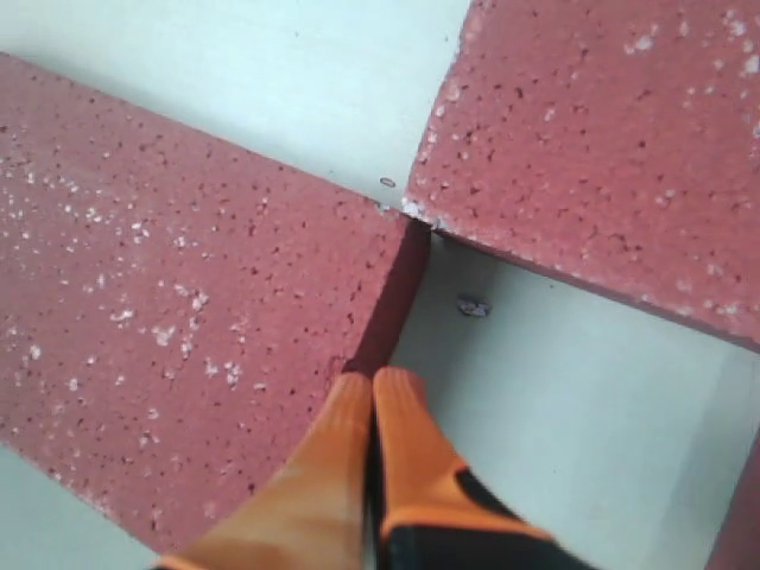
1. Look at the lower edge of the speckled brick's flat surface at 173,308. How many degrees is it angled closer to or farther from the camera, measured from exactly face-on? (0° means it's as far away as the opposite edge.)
closer to the camera by 5 deg
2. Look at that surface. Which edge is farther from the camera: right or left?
the left edge
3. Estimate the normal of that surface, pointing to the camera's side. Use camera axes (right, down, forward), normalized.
x=-0.28, y=-0.11, z=-0.95
